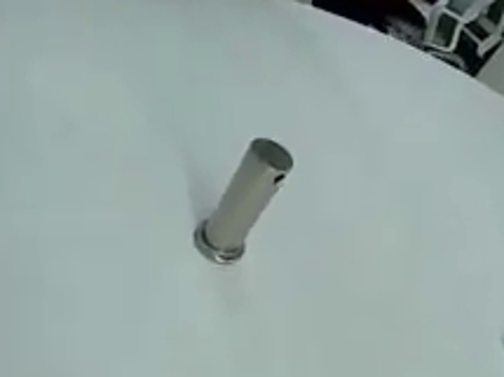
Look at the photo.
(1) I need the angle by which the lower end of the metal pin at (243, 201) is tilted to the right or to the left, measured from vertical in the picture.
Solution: 32° left
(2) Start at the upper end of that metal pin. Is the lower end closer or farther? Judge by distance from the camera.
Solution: farther
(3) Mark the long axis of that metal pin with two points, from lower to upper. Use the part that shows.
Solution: (208, 258) and (278, 145)
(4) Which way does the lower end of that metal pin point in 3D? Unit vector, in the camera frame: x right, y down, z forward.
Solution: (-0.42, 0.67, 0.61)
